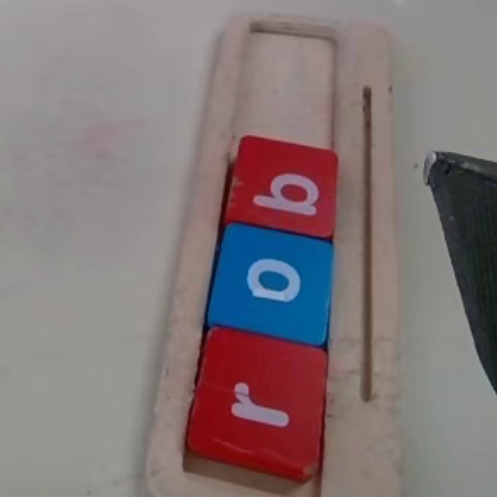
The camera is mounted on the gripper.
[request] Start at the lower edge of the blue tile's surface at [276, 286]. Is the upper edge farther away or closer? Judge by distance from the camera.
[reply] Farther away.
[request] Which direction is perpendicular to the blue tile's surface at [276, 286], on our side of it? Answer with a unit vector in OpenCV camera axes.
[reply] x=0.10, y=-0.48, z=-0.87
